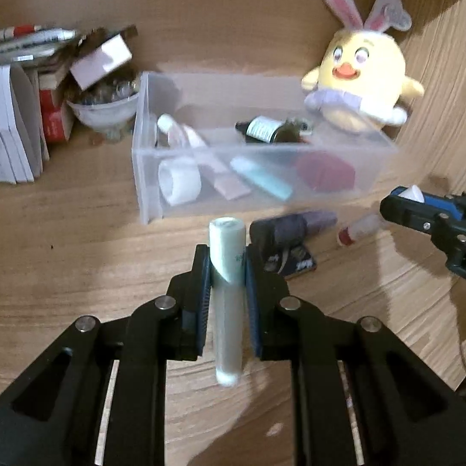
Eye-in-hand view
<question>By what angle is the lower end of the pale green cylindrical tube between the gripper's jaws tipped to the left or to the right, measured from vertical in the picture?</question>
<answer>0°.</answer>
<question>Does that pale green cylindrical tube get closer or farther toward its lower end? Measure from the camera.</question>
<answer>Farther.</answer>
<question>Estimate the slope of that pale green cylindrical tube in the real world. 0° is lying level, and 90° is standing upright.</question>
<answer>57°.</answer>
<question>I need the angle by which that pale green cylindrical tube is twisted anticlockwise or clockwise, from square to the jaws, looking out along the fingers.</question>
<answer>0°.</answer>
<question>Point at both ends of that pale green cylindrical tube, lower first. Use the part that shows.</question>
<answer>column 227, row 385 and column 229, row 217</answer>
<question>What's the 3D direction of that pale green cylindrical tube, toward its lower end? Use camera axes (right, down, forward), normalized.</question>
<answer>(-0.01, 0.94, 0.35)</answer>
